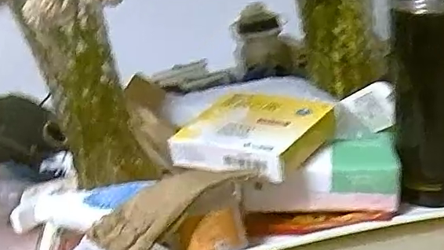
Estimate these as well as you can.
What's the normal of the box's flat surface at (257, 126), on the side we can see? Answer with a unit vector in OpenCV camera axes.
[-0.18, -0.87, -0.46]
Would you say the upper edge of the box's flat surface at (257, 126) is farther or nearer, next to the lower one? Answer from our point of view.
farther
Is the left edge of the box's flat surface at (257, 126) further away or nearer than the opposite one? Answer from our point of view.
further away
